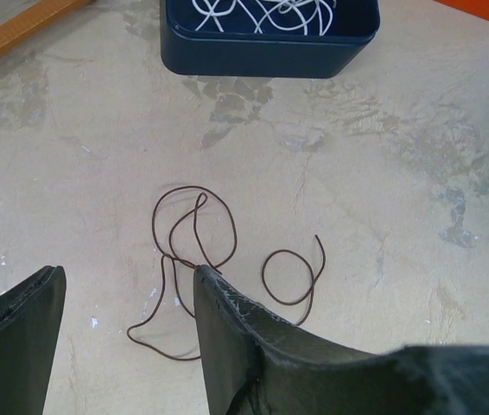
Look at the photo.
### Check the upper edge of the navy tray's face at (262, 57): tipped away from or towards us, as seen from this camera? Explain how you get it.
Normal (right, down, forward): [0.06, 0.98, -0.19]
Result: Towards

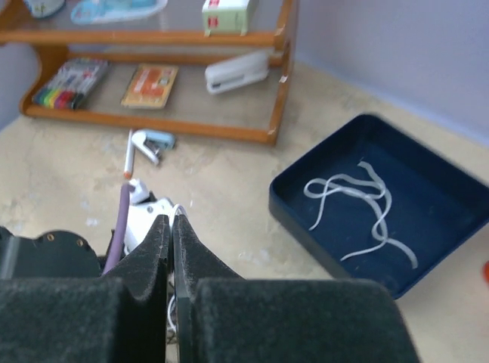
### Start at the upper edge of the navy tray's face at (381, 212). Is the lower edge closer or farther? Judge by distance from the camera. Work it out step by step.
Normal (right, down, forward): [-0.05, -0.49, -0.87]
Result: Closer

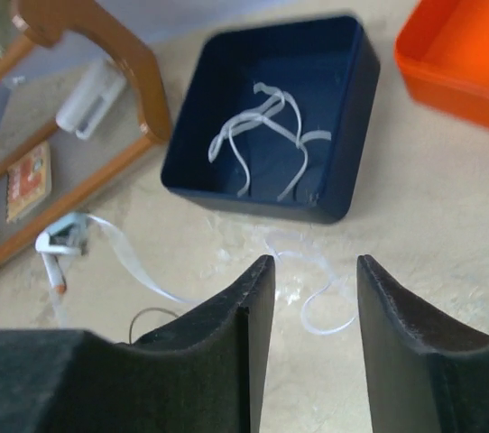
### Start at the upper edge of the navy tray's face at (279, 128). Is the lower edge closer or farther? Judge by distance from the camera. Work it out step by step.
Normal (right, down, forward): [-0.57, -0.29, -0.77]
Result: Closer

